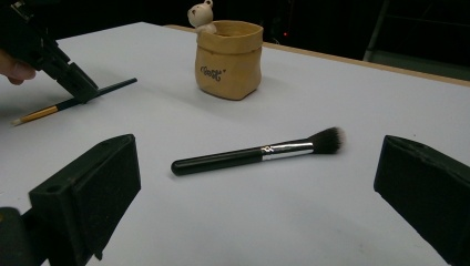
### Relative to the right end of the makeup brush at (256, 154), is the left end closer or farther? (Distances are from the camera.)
Closer

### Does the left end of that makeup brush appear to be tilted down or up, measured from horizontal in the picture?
Down

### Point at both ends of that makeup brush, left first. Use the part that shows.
(171, 169) and (345, 139)

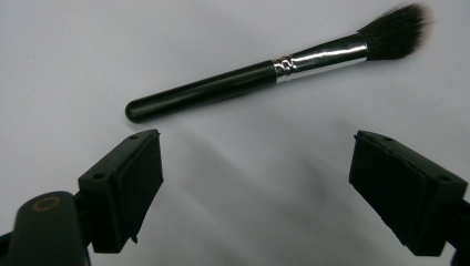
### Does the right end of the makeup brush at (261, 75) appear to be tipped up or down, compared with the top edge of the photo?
Up

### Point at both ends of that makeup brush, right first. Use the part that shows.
(427, 26) and (126, 115)

